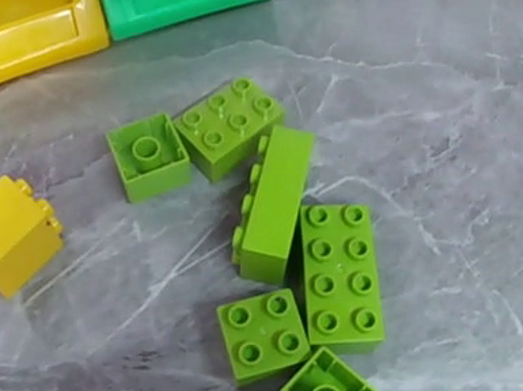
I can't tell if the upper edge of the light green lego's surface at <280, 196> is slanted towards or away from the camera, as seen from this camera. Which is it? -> Away from the camera
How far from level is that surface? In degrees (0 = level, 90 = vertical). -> 0 degrees
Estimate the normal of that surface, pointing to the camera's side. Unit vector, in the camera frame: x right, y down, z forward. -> [0.05, -0.50, -0.86]
